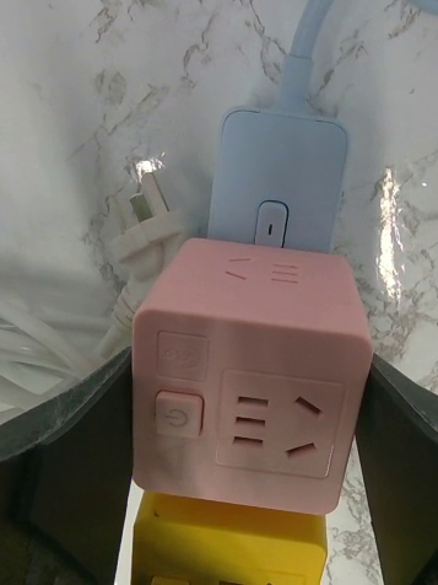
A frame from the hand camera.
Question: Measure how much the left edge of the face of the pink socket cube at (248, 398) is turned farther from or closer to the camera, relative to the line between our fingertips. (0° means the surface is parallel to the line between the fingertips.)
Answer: 4 degrees farther from the camera.

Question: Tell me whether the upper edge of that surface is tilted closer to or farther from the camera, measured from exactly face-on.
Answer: Closer to the camera.

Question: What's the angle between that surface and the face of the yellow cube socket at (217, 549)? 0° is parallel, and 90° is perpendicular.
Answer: 0 degrees.

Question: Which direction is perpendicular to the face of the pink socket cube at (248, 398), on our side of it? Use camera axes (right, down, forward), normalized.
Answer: [-0.13, 0.32, -0.94]

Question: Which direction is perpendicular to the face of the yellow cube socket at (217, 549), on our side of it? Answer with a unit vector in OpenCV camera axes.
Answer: [-0.13, 0.32, -0.94]

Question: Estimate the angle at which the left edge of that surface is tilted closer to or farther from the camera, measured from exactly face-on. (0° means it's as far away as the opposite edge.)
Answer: 10 degrees farther from the camera.

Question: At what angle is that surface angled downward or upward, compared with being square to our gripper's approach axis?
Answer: 31 degrees upward.

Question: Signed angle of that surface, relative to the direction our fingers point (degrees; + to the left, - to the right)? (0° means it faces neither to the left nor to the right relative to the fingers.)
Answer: 5

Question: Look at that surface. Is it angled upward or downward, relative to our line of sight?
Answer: Downward.

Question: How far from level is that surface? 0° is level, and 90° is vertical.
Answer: 3 degrees.

